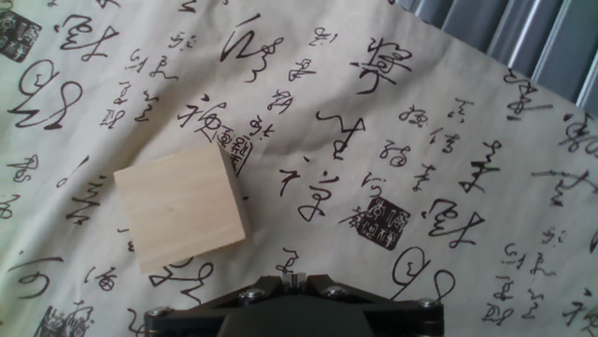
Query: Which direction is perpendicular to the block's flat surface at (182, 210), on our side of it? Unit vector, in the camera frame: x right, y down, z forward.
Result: x=0.02, y=-0.10, z=-0.99
